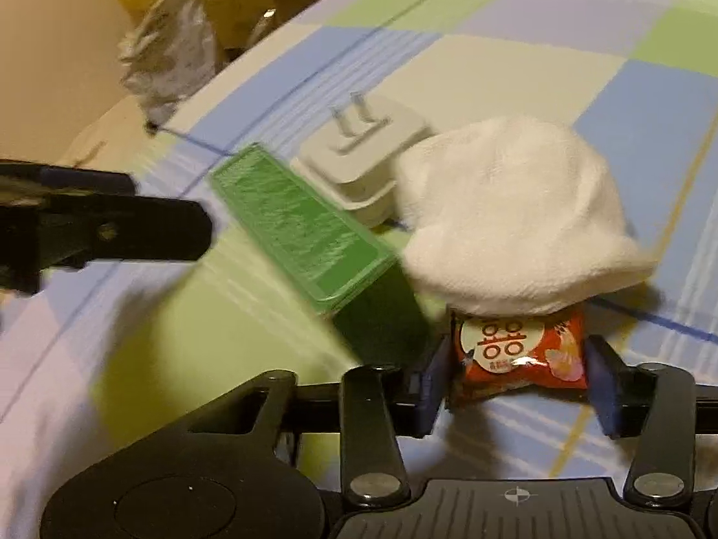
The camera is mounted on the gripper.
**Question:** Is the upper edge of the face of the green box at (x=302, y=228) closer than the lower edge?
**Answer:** No

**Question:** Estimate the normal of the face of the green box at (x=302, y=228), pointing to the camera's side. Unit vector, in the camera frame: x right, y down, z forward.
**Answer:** (-0.39, -0.58, -0.72)

